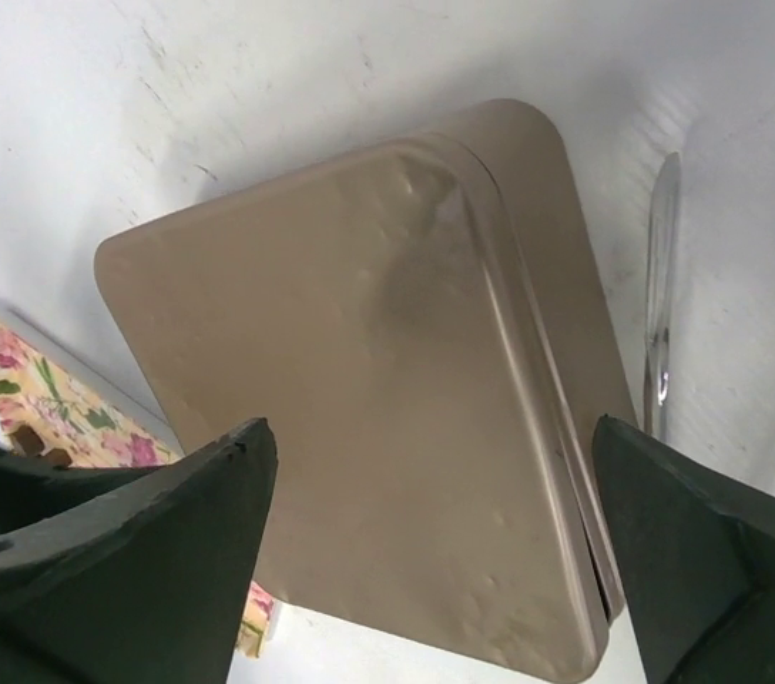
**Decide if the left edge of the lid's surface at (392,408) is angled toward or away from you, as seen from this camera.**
away from me

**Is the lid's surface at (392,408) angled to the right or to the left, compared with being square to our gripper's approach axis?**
to the left

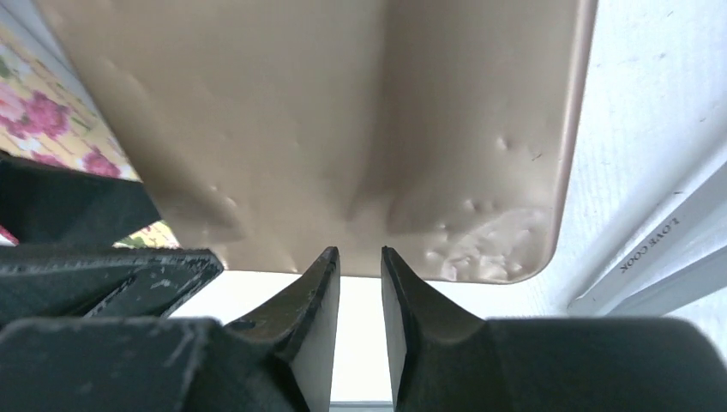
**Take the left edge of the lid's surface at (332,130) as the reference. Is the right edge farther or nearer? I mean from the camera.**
nearer

